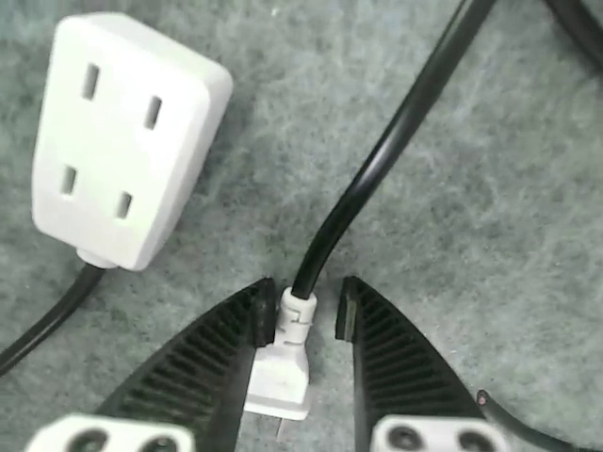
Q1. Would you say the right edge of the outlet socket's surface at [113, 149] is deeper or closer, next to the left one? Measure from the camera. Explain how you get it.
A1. Normal (right, down, forward): (-0.11, 0.45, -0.89)
Result: closer

